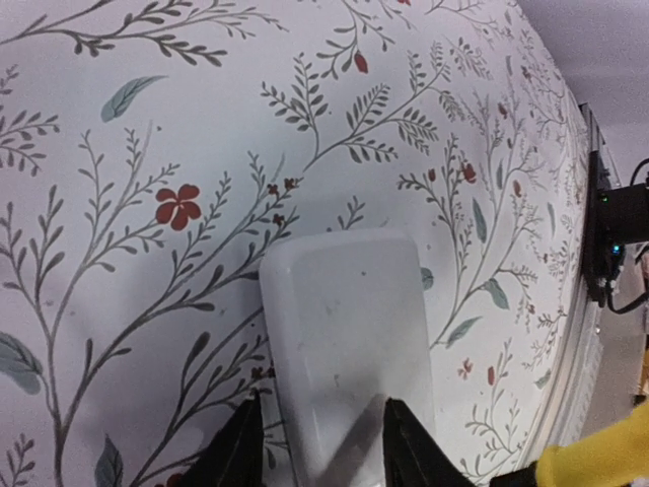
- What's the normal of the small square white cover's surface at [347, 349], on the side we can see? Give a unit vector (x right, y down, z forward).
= (0.53, -0.11, -0.84)
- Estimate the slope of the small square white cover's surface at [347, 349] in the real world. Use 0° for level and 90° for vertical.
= 2 deg.
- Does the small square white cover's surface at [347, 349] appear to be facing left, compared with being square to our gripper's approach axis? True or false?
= False.
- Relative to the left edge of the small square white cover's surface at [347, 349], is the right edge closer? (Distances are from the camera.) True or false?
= False.
